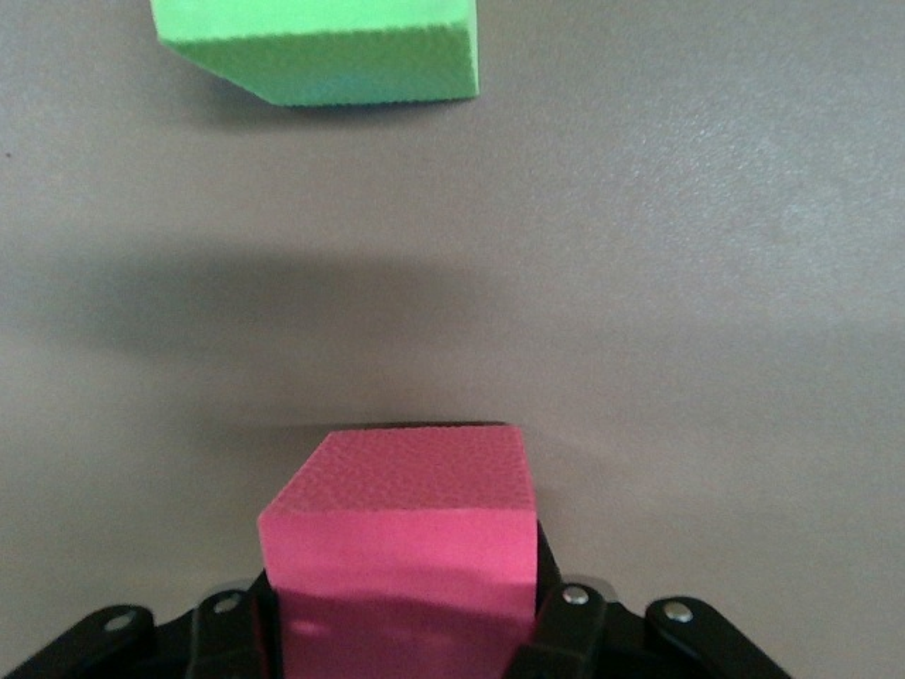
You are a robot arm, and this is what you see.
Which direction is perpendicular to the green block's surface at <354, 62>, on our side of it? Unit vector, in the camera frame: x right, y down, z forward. (0.02, 0.98, 0.19)
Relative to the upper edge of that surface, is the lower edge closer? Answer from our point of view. no
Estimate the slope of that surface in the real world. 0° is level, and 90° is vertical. 89 degrees
